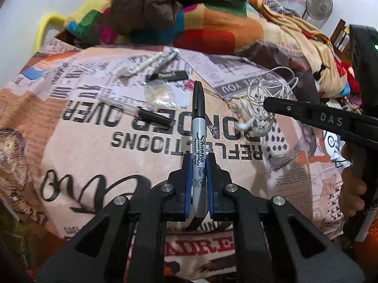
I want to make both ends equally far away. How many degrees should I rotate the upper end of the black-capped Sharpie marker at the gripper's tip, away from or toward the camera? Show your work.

Ends: upper column 198, row 80; lower column 200, row 217
Axis, lower to upper (right, down, forward): (0.02, -0.94, 0.35)
Result: Turn it toward the camera by 21 degrees.

